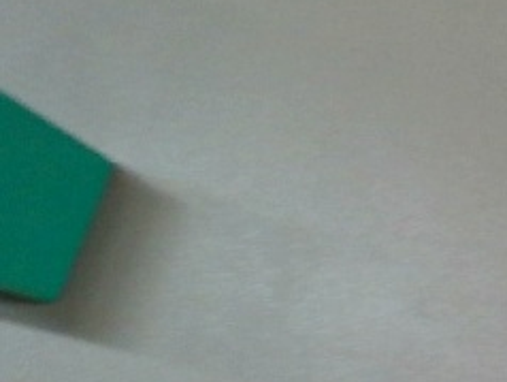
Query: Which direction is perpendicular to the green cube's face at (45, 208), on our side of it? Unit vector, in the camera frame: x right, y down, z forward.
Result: [0.82, 0.18, -0.54]
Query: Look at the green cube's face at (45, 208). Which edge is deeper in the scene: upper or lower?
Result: the lower edge
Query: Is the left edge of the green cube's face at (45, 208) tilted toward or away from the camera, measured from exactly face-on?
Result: toward the camera
